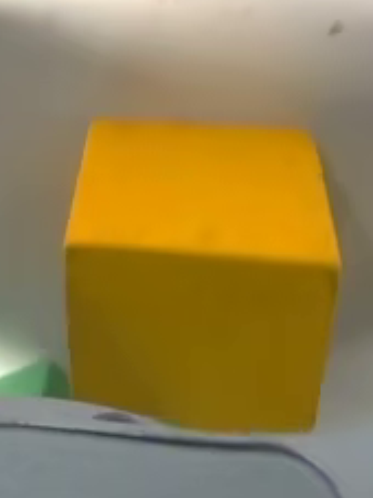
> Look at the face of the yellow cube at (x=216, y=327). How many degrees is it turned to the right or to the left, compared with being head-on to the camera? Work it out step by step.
Normal (right, down, forward): x=-0.01, y=0.55, z=-0.83
Result: 0 degrees
